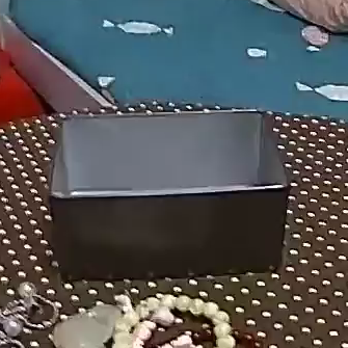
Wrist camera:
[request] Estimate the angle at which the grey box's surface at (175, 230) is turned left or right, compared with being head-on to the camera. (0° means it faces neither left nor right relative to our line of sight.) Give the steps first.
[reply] Normal (right, down, forward): (0.07, 0.57, -0.82)
Result: 5 degrees right.
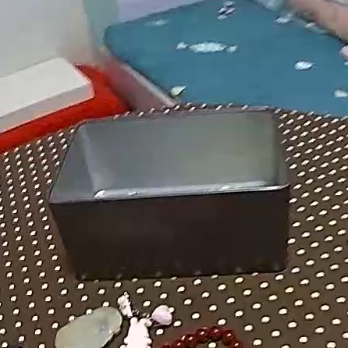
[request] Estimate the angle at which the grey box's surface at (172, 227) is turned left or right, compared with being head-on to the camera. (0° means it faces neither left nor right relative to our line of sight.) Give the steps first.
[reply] Normal (right, down, forward): (-0.06, 0.59, -0.80)
Result: 4 degrees left.
